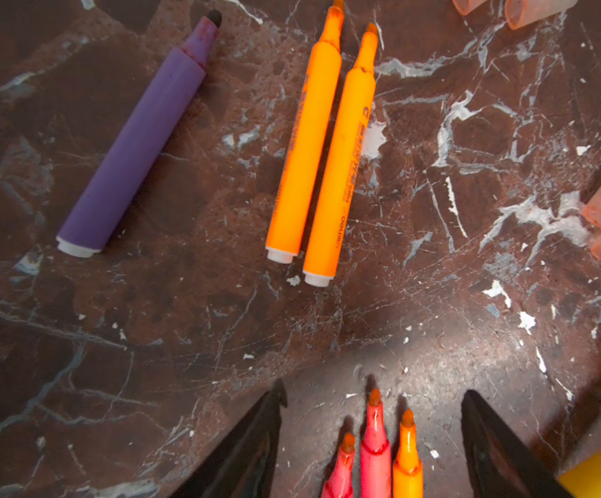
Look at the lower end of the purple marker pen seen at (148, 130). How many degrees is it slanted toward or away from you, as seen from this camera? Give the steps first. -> Ends: lower (72, 255); upper (219, 12)
Axis, upper to lower (right, down, forward): (-0.50, 0.86, 0.08)
Result: 0°
